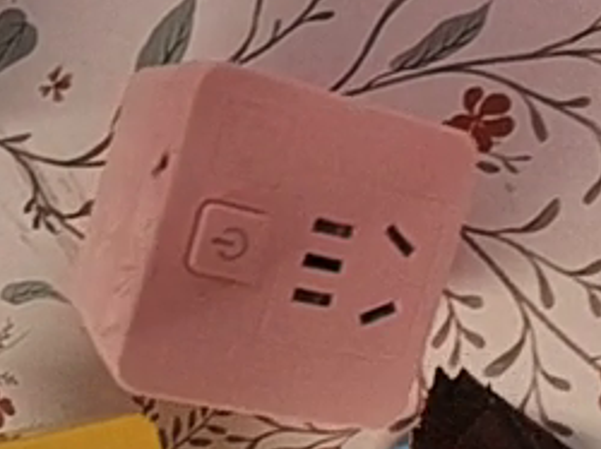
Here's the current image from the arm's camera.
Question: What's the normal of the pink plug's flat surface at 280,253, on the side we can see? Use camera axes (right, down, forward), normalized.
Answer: x=0.32, y=0.19, z=-0.93

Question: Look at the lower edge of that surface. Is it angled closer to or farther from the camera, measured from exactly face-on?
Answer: Farther

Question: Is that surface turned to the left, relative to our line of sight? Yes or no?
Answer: No

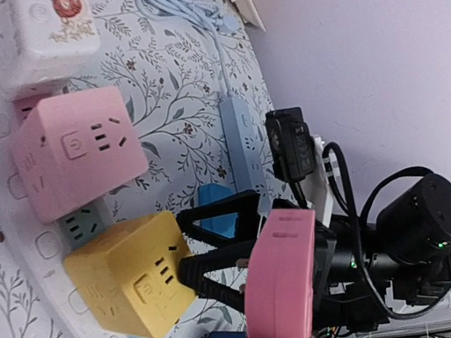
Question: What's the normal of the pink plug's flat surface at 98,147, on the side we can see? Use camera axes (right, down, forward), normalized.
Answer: x=0.79, y=-0.26, z=-0.55

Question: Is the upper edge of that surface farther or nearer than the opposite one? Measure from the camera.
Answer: Farther

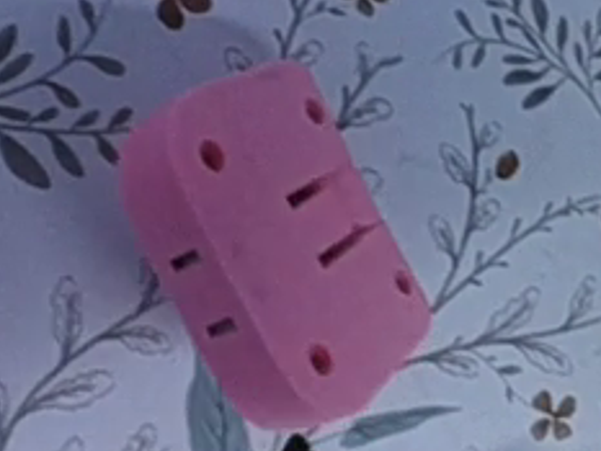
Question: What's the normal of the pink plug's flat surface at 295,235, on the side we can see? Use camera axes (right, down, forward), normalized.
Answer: x=0.72, y=-0.32, z=-0.61

